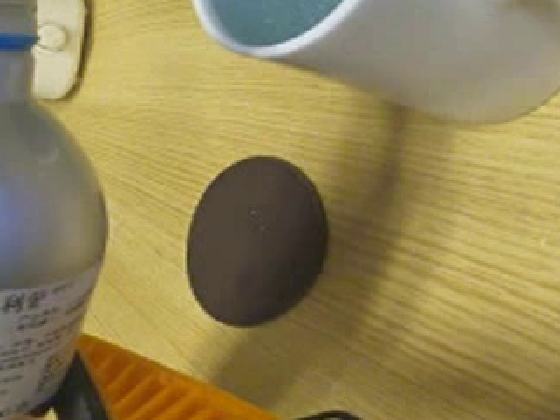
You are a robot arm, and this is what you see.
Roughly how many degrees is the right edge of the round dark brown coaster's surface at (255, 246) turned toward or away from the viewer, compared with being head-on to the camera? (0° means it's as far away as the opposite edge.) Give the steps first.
Normal (right, down, forward): x=-0.71, y=-0.06, z=-0.70
Result: toward by 48°
